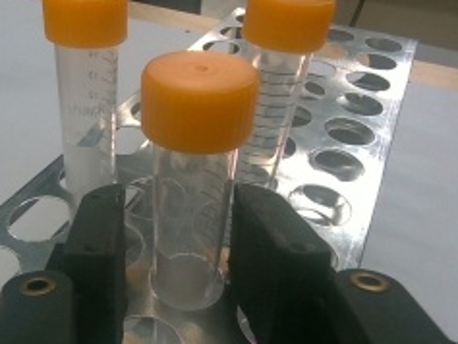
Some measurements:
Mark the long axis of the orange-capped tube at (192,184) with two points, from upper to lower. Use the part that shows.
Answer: (200,52) and (184,309)
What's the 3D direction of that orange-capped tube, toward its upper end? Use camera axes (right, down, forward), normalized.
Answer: (0.10, -0.80, -0.59)
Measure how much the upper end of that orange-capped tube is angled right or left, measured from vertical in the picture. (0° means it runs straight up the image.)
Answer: 3° right
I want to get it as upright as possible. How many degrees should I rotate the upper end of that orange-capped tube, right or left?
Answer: Turn it 3° right
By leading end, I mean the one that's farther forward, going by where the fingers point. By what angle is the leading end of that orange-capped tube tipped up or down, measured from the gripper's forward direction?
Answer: 64° down
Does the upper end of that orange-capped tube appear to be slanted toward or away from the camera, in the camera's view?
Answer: Toward
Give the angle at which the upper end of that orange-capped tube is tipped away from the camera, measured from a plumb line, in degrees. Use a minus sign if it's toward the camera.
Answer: 2
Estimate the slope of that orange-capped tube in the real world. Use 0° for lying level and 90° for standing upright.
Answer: 87°
